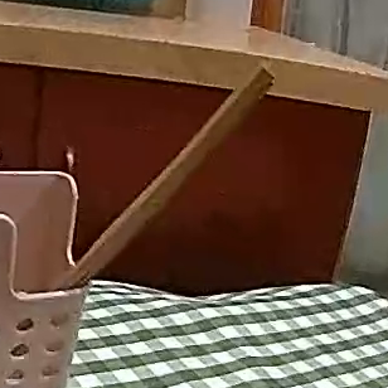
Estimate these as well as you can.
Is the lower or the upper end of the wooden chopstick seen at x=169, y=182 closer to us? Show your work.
Ends: lower x=64, y=291; upper x=268, y=69
Axis, upper to lower (right, down, forward): (-0.69, 0.70, 0.20)
Result: Upper.
